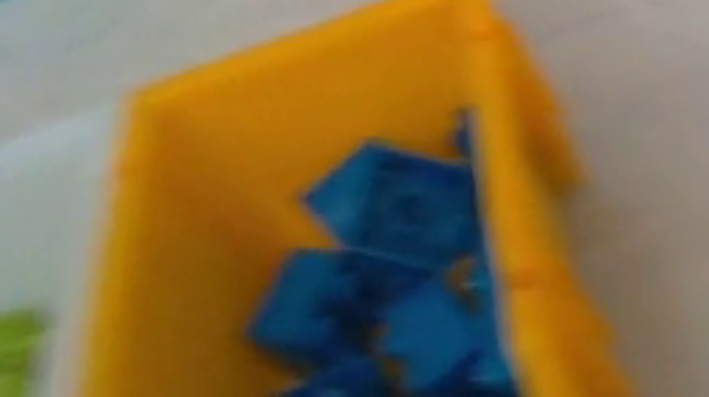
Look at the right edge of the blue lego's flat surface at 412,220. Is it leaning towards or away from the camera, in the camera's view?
Towards
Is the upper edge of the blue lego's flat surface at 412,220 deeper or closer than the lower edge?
Deeper
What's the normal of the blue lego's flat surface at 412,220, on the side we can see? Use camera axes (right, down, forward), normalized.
x=-0.50, y=-0.44, z=-0.75
